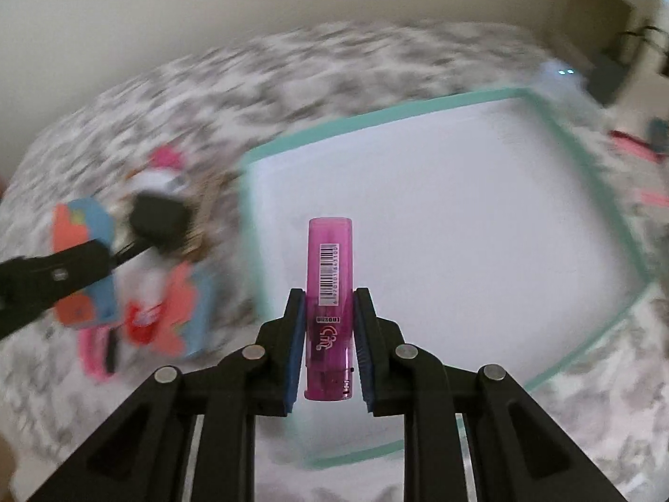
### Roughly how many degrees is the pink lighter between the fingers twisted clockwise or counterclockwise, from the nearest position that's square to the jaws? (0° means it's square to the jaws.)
clockwise by 3°

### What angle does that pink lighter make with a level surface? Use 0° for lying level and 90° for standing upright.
9°

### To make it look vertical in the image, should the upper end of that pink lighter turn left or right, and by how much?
turn it left by 2°

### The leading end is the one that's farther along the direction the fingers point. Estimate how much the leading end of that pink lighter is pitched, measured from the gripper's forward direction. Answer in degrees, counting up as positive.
55

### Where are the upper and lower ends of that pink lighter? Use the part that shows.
332,217 and 324,400

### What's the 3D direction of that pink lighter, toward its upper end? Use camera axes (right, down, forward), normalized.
[0.03, -0.97, 0.24]

